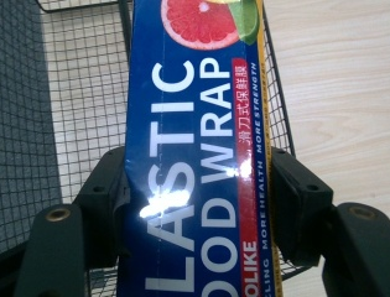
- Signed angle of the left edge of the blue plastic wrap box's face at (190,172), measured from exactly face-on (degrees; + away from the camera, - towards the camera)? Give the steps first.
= Normal (right, down, forward): [-0.03, -0.24, -0.97]
Result: 3
